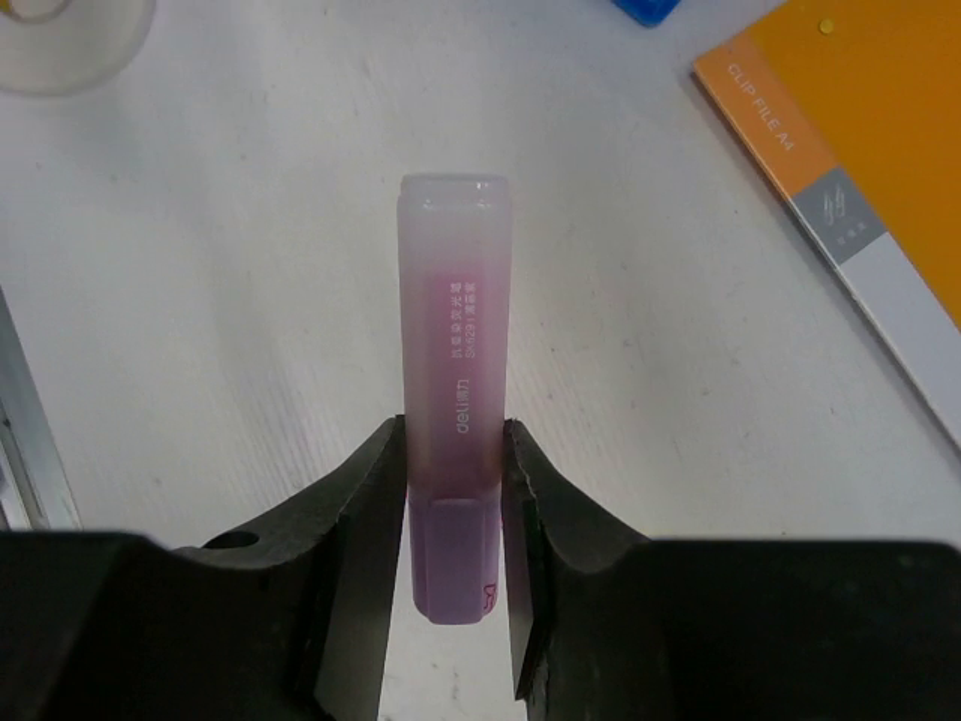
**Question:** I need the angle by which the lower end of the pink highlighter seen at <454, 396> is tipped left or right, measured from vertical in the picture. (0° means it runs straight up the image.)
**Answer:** 1 degree right

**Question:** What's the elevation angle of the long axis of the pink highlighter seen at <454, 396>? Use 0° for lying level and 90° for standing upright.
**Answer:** 19 degrees

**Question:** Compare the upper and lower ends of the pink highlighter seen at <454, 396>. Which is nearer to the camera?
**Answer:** upper

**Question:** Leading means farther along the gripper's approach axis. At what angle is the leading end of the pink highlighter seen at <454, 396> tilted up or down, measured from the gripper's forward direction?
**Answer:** 54 degrees up

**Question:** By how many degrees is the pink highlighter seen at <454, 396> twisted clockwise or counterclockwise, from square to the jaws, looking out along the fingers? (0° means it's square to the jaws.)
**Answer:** 1 degree counterclockwise

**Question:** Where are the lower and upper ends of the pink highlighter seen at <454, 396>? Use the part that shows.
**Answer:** <460, 624> and <449, 174>

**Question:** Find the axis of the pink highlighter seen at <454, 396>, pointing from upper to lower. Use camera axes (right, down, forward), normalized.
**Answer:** x=0.01, y=0.97, z=0.25

